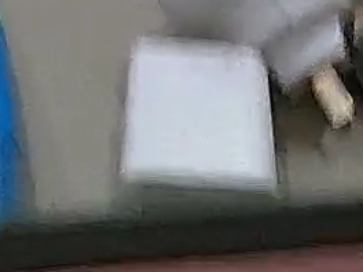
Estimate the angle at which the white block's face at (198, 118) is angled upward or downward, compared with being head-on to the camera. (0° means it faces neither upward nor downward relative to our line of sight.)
44° up
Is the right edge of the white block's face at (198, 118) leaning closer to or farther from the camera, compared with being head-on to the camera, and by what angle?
6° farther
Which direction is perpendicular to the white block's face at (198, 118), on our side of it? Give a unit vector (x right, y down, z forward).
x=0.06, y=-0.68, z=-0.73
